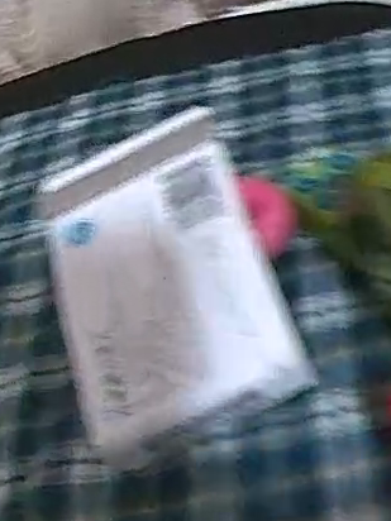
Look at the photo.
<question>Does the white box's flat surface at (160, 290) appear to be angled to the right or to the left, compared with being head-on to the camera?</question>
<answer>left</answer>
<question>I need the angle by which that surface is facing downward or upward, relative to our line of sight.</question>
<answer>32 degrees up</answer>
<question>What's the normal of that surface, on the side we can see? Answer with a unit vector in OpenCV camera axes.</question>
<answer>x=-0.34, y=-0.52, z=-0.78</answer>
